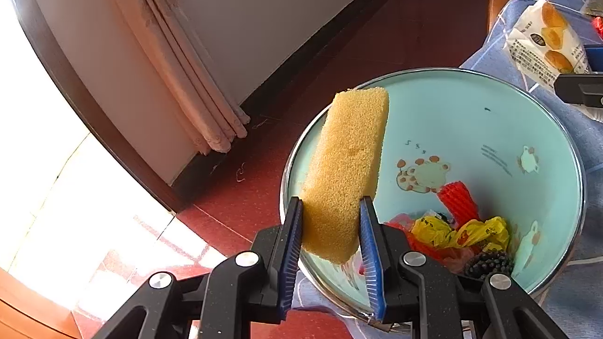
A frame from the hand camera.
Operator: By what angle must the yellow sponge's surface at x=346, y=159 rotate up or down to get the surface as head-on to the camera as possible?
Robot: Turn it 27 deg down
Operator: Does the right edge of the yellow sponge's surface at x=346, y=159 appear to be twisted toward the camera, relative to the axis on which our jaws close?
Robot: Yes
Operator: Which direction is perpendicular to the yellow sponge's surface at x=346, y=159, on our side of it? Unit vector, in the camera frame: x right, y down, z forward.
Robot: x=-0.25, y=-0.42, z=-0.87
